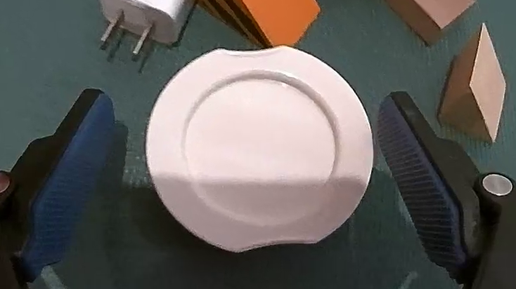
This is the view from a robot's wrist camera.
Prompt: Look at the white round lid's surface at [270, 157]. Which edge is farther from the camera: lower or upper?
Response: the upper edge

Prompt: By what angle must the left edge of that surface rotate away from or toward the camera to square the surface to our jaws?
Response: turn it 1 deg away from the camera

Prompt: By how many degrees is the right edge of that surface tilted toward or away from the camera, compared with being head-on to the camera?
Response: 6 deg away from the camera

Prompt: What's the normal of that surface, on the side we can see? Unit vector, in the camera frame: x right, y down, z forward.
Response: [0.07, -0.22, -0.97]

